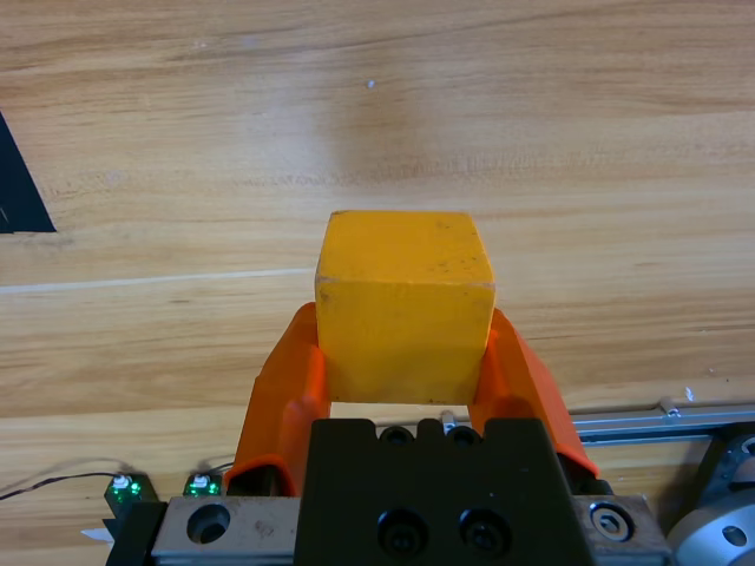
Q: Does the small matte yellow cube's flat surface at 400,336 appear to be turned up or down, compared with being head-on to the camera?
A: down
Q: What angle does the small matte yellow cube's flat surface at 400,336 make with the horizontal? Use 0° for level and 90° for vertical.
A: 3 deg
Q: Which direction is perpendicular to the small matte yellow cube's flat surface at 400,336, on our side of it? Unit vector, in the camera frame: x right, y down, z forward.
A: (-0.02, 0.53, -0.85)
